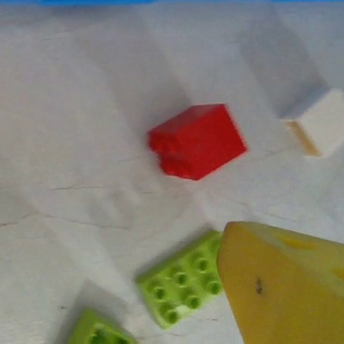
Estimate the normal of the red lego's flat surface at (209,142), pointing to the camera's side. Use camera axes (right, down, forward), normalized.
(0.47, 0.08, -0.88)
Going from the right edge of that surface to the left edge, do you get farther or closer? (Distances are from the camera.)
Closer.
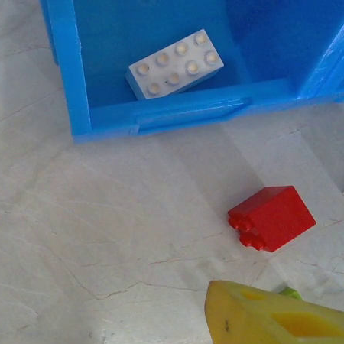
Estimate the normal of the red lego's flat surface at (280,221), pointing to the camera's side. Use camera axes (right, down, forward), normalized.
(0.26, -0.10, -0.96)
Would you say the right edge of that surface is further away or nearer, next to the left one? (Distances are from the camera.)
Further away.
